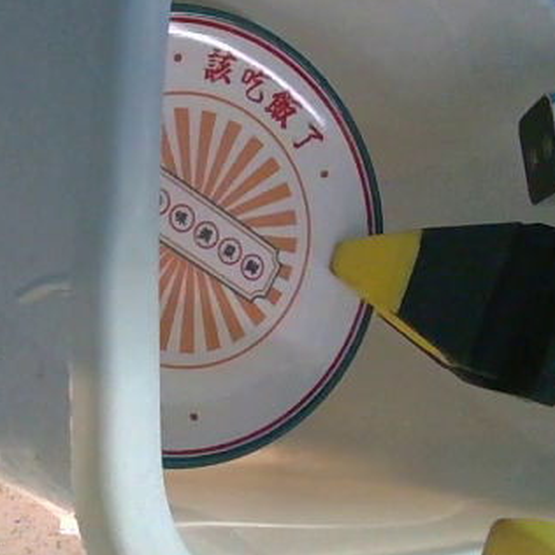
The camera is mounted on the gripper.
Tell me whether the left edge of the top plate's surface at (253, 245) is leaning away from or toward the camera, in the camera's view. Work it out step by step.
Normal (right, down, forward): (0.47, 0.09, -0.88)
Result: Toward
